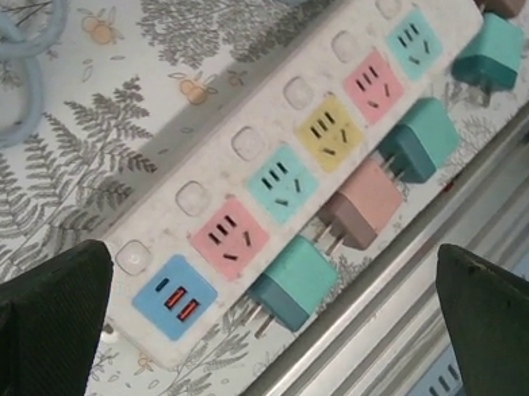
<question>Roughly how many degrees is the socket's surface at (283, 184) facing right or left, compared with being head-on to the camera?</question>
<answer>28 degrees right.</answer>
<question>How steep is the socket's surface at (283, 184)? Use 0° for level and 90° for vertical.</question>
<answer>0 degrees.</answer>
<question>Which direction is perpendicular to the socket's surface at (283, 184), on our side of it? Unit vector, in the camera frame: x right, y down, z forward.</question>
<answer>x=0.44, y=0.10, z=-0.89</answer>
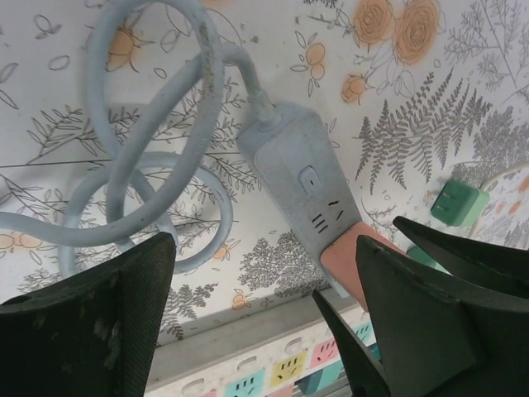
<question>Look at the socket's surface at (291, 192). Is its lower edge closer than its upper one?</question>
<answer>No.</answer>
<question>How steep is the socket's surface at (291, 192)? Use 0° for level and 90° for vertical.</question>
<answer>1 degree.</answer>
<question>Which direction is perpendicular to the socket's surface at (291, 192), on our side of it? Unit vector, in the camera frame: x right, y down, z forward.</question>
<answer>x=0.45, y=0.47, z=-0.76</answer>
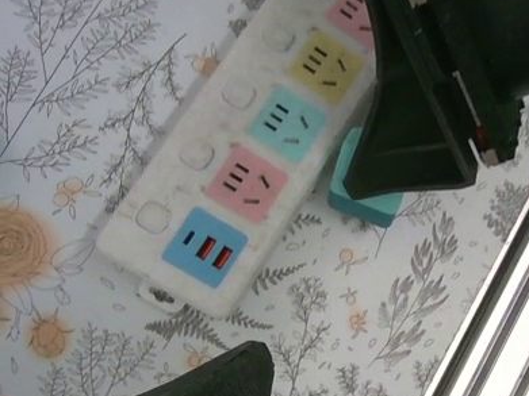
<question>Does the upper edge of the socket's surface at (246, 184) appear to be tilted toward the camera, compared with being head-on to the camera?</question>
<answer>No.</answer>
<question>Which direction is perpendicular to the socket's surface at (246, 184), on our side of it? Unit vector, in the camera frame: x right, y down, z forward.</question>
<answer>x=-0.05, y=-0.21, z=-0.98</answer>
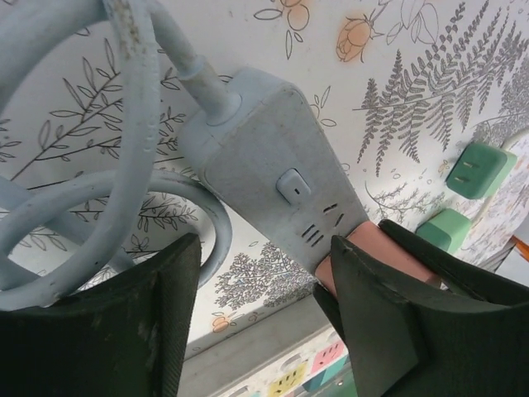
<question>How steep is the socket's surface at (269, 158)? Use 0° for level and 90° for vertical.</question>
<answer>2 degrees.</answer>
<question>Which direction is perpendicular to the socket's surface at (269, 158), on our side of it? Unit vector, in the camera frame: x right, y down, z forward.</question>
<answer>x=0.51, y=0.54, z=-0.67</answer>
